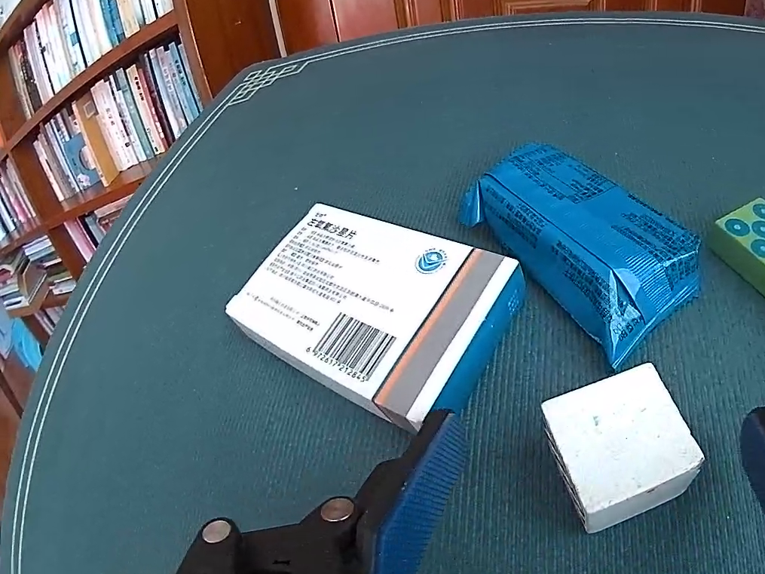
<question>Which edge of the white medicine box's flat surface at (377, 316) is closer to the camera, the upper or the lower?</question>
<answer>lower</answer>
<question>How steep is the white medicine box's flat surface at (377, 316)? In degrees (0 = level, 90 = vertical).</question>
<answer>1 degree</answer>
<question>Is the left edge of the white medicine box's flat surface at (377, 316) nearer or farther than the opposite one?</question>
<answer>farther</answer>
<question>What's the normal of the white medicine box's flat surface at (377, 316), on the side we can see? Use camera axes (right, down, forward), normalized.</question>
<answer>[-0.33, -0.63, -0.70]</answer>
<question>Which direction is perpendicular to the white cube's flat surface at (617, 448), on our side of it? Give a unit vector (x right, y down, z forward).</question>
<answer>[-0.35, -0.61, -0.71]</answer>
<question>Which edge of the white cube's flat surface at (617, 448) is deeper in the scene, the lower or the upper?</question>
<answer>upper</answer>
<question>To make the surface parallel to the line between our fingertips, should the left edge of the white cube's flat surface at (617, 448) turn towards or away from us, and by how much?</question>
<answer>turn it 1 degree away from us</answer>
